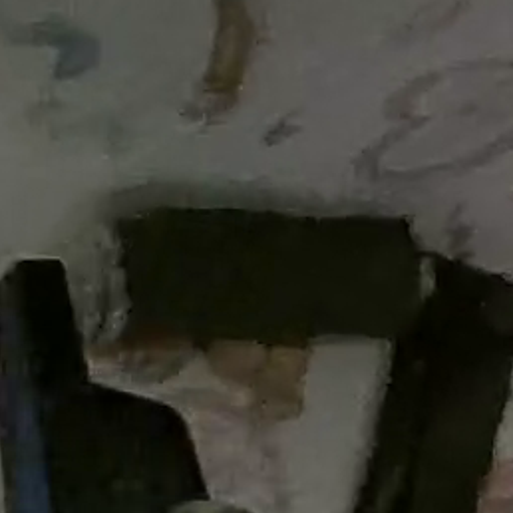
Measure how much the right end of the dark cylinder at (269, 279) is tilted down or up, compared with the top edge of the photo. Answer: 1 deg down.
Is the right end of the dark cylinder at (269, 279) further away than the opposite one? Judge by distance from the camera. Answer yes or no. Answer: Yes.
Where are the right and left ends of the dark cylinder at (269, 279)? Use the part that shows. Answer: (429, 279) and (109, 275)
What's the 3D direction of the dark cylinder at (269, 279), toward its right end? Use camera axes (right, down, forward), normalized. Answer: [0.90, 0.03, 0.44]
